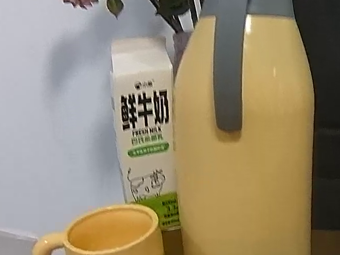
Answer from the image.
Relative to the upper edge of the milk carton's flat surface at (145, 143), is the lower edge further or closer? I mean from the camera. further
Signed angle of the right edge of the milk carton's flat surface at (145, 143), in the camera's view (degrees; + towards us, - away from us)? -6
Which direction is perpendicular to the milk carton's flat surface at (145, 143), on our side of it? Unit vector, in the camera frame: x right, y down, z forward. [0.17, 0.18, -0.97]
